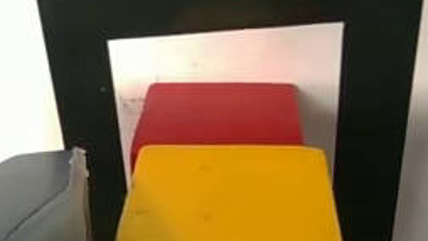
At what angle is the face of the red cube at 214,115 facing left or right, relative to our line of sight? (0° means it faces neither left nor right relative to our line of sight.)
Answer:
1° right.
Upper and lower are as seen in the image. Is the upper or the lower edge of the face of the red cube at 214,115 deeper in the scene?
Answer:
Upper.
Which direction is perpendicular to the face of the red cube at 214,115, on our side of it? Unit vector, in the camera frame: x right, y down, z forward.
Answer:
x=0.01, y=-0.89, z=-0.45
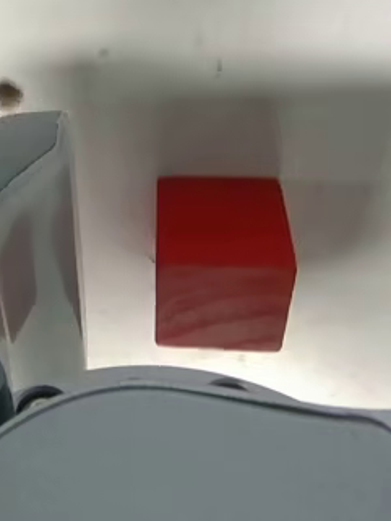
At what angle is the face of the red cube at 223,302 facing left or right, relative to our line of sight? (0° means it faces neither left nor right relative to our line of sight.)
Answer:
1° right.
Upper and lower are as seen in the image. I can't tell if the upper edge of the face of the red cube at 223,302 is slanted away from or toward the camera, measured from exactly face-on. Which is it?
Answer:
Toward.
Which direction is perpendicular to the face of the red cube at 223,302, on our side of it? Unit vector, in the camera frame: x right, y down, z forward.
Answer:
x=-0.01, y=0.69, z=-0.73
